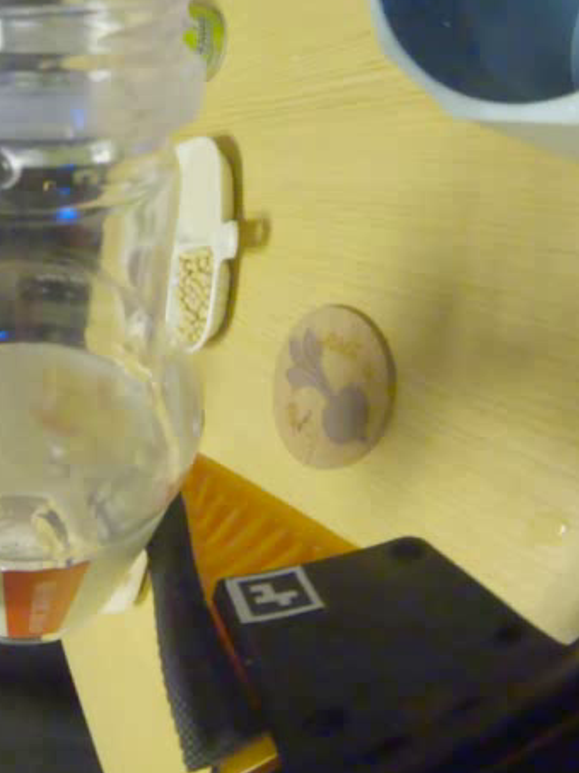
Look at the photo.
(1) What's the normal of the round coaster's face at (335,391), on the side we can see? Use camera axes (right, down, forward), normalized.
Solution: (-0.80, 0.10, -0.59)
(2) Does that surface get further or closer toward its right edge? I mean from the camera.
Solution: Closer.
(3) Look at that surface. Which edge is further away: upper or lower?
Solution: The lower edge.
